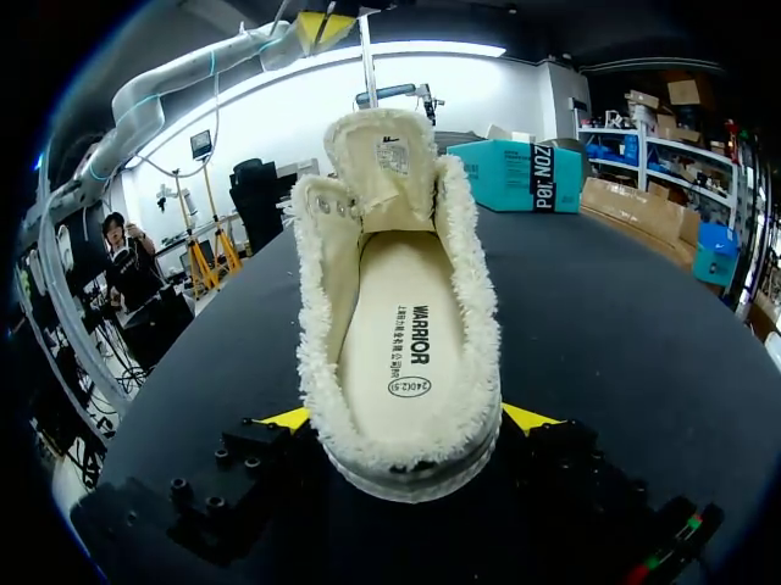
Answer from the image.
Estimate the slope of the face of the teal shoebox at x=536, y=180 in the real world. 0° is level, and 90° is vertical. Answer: 88°
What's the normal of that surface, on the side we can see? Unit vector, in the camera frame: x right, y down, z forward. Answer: (0.06, 0.49, -0.87)
